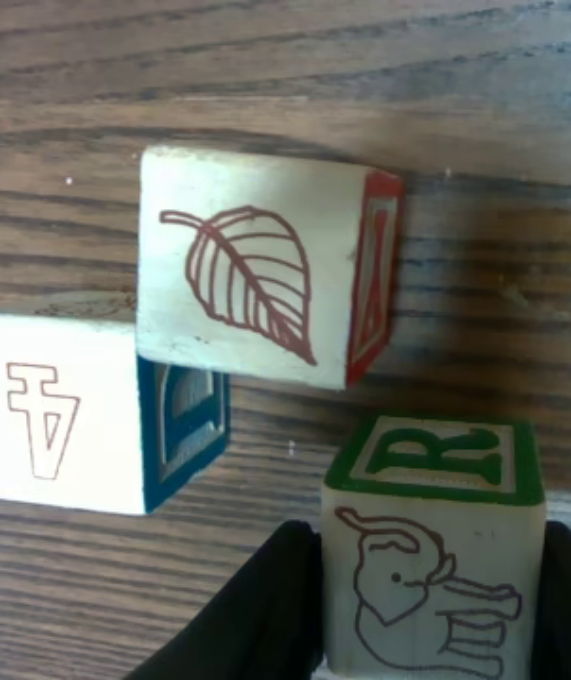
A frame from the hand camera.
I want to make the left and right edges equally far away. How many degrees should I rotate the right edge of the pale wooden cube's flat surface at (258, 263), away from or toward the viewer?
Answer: Turn it away from the viewer by 22°.
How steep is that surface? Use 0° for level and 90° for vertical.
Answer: 1°.
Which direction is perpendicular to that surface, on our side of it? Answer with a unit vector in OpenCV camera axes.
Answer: x=-0.33, y=0.19, z=-0.92
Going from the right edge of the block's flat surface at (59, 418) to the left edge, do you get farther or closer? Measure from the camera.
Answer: Farther.
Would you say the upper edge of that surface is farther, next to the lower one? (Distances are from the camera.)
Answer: No.
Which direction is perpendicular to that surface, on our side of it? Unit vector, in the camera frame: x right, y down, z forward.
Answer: x=-0.34, y=0.17, z=-0.93
